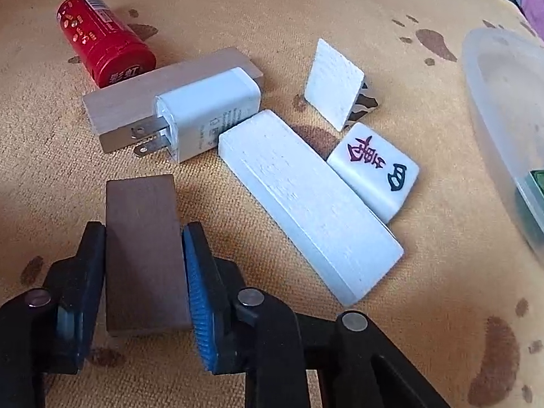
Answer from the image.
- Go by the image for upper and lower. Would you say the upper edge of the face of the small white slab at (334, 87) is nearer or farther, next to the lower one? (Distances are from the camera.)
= nearer
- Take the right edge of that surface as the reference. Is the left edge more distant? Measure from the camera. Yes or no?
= yes
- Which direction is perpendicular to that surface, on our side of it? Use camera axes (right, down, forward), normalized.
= (-0.78, 0.49, -0.40)
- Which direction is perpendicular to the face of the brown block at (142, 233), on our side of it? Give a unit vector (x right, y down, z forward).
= (0.22, -0.58, -0.78)
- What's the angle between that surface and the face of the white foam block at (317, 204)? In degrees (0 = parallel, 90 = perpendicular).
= 9 degrees
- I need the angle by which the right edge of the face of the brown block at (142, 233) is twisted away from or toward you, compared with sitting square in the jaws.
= toward by 3 degrees
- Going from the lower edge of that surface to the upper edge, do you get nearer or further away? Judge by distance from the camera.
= further away
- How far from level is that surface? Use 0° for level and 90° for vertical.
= 8 degrees
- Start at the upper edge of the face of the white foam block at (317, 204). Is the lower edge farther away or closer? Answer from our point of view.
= closer
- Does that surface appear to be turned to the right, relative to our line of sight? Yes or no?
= yes
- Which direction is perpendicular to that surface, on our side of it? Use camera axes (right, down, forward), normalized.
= (0.18, -0.47, -0.86)
